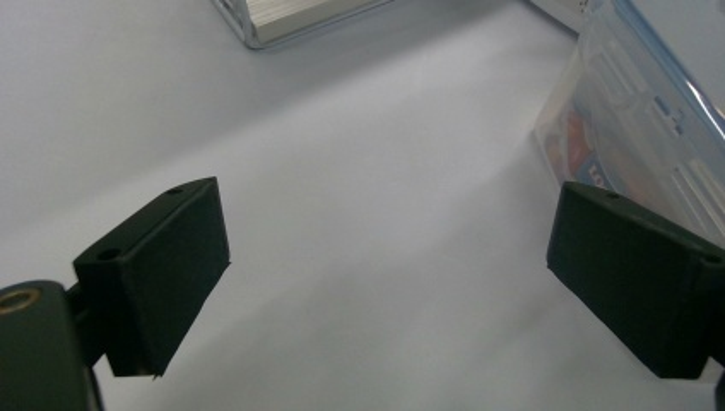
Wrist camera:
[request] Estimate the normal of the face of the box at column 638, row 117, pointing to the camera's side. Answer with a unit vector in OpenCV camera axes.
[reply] x=-0.97, y=0.23, z=-0.01
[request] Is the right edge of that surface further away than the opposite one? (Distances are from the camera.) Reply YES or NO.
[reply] NO
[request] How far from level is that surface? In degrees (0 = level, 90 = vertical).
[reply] 83°.
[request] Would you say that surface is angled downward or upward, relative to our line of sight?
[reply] Down.
